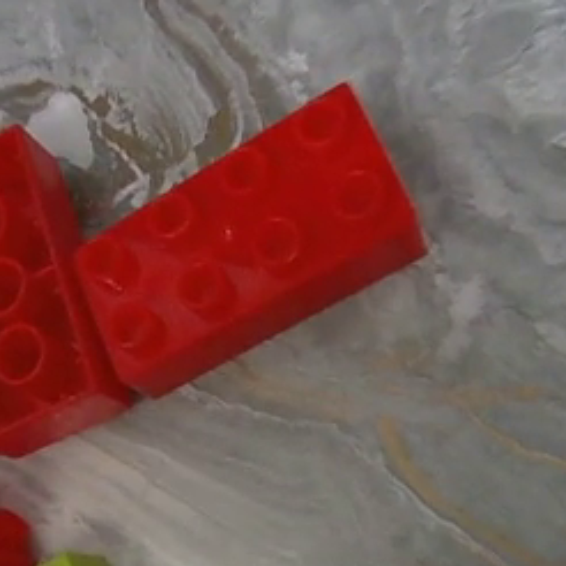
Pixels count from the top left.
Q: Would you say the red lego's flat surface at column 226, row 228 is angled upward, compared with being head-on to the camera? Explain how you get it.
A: Normal (right, down, forward): x=-0.23, y=-0.26, z=-0.94
Result: yes
